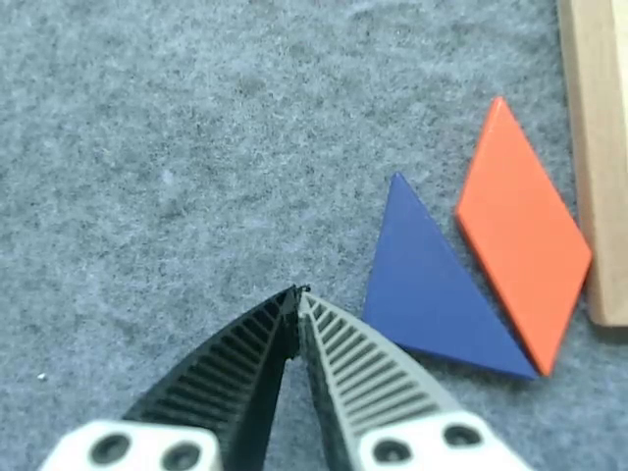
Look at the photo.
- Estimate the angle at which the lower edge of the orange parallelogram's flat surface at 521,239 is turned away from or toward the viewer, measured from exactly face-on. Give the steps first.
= Normal (right, down, forward): [-0.15, -0.06, -0.99]
Result: Toward by 3 degrees
